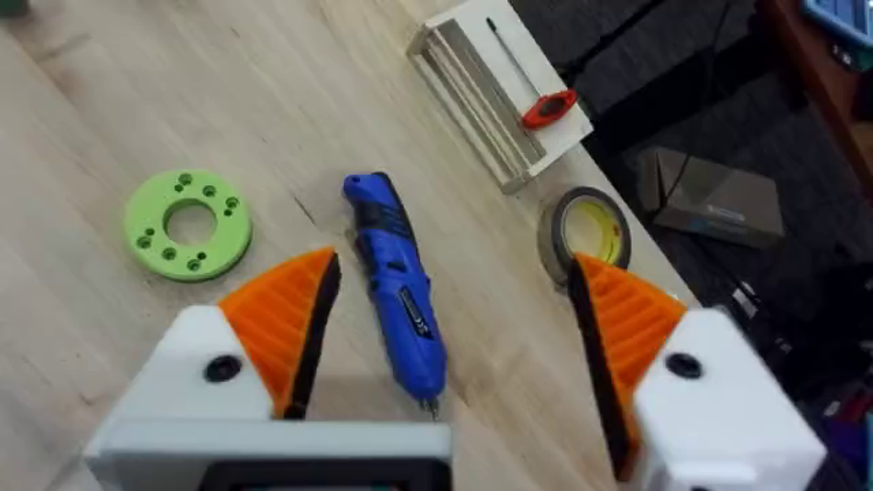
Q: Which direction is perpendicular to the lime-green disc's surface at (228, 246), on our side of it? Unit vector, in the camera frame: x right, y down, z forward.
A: [0.39, -0.21, -0.90]
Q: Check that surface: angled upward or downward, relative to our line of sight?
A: Upward.
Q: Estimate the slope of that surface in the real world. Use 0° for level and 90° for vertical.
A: 1°.
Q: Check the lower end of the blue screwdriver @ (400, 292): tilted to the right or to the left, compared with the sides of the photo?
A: To the right.
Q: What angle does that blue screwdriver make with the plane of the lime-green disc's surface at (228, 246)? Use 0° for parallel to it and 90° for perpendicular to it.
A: 2°.
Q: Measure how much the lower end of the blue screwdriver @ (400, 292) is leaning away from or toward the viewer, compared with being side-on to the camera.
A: Toward the viewer by 5°.
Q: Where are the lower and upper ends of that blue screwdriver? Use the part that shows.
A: (432, 420) and (370, 170)
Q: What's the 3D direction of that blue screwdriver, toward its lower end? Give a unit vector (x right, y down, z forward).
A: [0.25, 0.96, -0.16]
